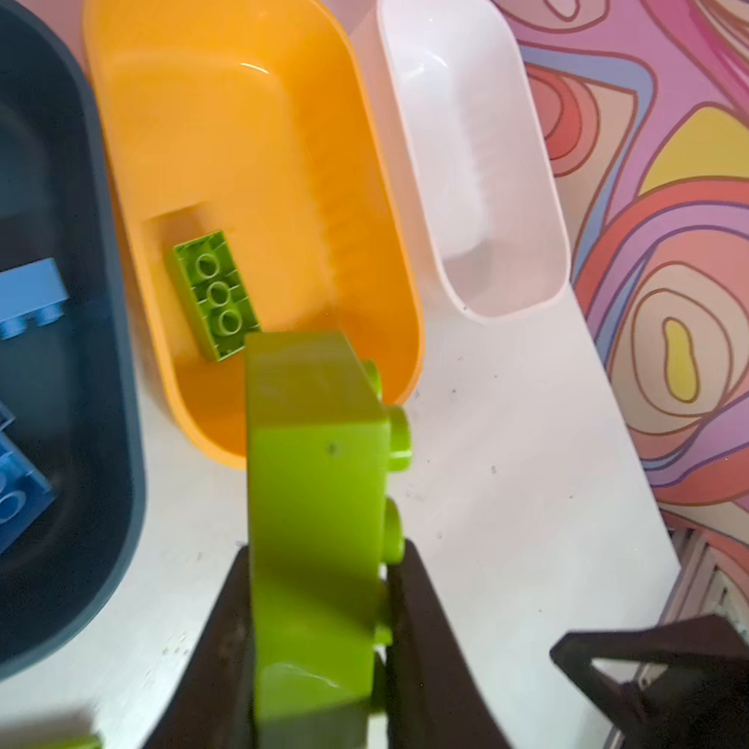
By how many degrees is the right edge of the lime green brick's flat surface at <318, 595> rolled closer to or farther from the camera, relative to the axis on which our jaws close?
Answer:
Farther by 4 degrees
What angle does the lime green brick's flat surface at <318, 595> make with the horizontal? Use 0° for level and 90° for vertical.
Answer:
38 degrees
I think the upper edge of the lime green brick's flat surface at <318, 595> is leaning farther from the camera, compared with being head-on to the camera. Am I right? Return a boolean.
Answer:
False
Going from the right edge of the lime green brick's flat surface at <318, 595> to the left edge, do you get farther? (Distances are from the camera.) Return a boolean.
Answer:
False
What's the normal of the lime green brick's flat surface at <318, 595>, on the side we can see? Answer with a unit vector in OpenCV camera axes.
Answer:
(0.21, 0.40, -0.89)
